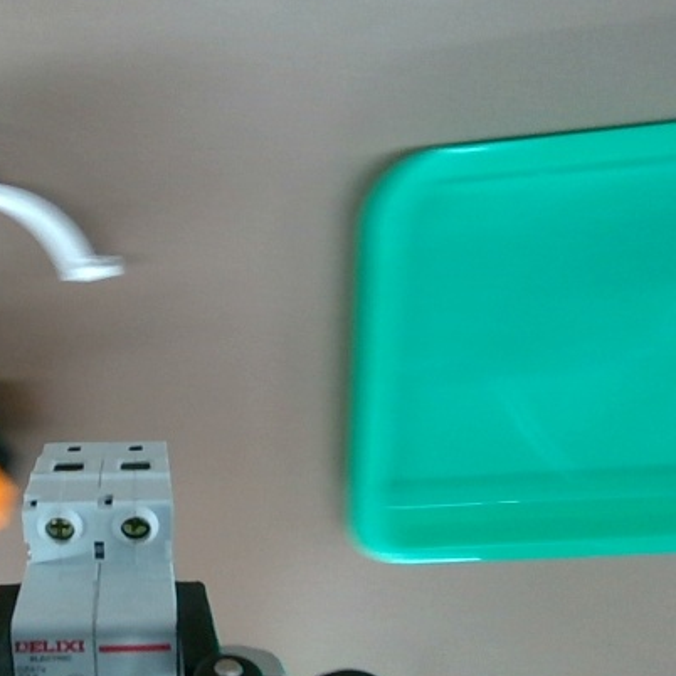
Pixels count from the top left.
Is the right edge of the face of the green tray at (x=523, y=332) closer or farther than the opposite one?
farther
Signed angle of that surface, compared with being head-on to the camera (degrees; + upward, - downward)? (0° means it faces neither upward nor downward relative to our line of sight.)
-28
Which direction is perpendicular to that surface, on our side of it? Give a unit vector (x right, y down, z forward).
(0.21, 0.43, -0.88)
